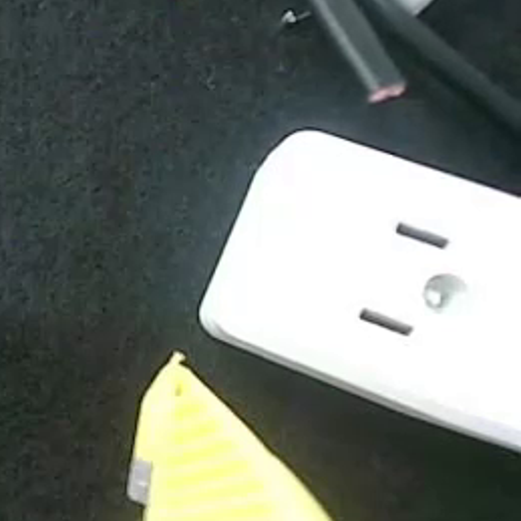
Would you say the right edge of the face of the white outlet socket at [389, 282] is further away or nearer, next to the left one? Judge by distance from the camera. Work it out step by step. Normal (right, down, forward): x=0.12, y=-0.13, z=-0.98
Result: further away
